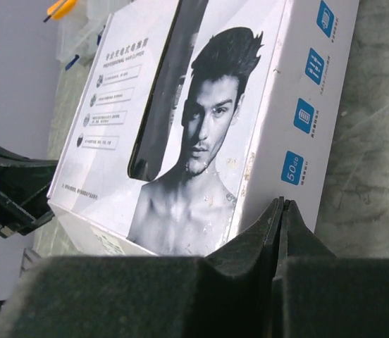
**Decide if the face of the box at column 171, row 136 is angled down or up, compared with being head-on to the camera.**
up

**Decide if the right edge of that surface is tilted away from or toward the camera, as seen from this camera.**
toward

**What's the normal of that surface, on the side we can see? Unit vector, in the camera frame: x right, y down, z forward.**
[-0.80, -0.24, -0.56]

